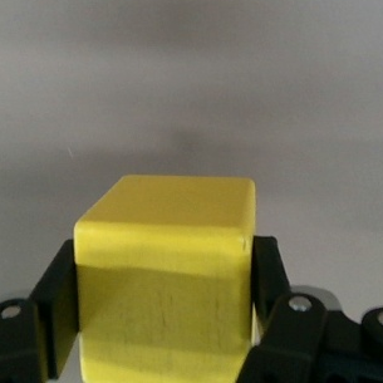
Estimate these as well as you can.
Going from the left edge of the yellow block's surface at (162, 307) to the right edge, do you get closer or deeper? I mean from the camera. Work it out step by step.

Normal (right, down, forward): (-0.15, 0.32, -0.93)
Result: Closer

